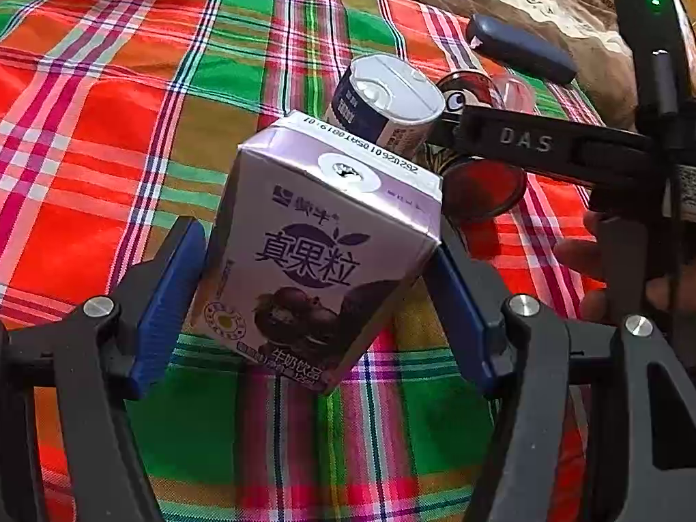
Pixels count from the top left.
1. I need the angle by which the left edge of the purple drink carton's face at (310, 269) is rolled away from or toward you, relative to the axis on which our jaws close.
12° away from me.
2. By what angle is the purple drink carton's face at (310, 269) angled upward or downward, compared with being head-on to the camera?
33° downward.
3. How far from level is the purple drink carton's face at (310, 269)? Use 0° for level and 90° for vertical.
67°.
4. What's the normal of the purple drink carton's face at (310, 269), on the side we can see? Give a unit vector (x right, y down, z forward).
[-0.13, 0.52, -0.85]
